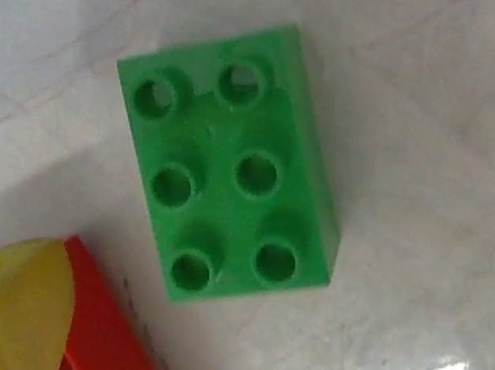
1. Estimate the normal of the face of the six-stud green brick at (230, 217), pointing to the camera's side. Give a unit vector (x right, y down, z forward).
(-0.24, 0.31, -0.92)
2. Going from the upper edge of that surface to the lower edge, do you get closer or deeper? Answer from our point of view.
Deeper
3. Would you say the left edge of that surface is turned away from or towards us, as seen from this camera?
Away from us
